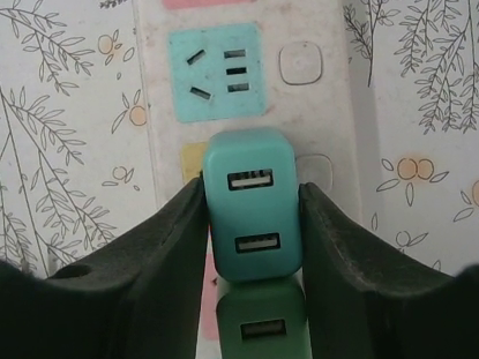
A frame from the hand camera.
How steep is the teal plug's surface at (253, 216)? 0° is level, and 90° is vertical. 4 degrees
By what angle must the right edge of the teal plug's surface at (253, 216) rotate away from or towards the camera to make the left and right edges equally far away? turn it towards the camera by 4 degrees
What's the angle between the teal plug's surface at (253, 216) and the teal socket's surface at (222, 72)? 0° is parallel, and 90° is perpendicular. 4 degrees
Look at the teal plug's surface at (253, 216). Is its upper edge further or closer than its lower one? closer
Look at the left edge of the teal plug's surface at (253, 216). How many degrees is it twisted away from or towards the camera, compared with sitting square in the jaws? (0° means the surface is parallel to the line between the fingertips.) towards by 5 degrees
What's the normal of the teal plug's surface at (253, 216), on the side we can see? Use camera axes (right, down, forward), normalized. [0.04, 0.16, -0.99]
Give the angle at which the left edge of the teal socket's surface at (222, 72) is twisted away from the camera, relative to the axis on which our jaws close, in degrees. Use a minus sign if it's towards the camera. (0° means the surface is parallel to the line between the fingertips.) -1
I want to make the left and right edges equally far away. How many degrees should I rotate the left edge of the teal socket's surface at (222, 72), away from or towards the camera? turn it towards the camera by 3 degrees
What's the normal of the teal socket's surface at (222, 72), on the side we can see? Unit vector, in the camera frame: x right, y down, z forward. [-0.02, 0.16, -0.99]
